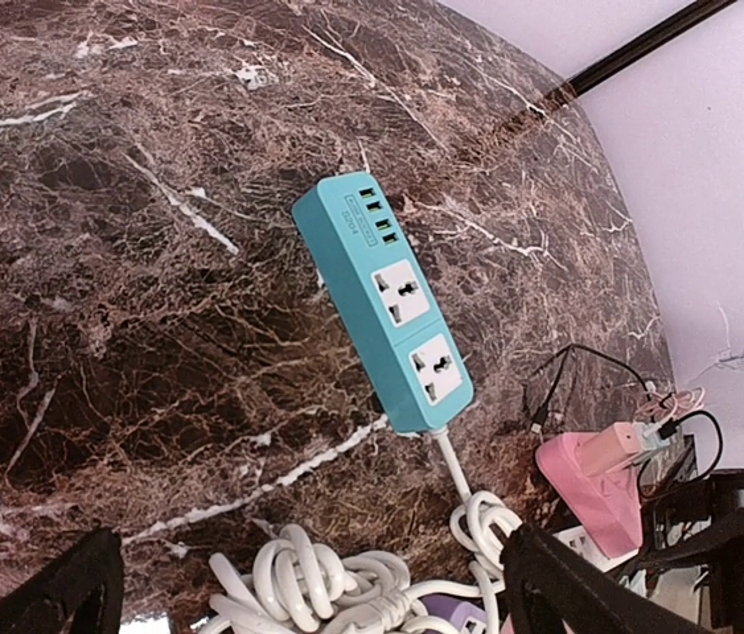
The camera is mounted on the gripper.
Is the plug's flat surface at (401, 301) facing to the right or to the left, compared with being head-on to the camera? Right.
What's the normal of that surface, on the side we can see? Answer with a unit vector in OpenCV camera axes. (0.59, -0.25, -0.77)
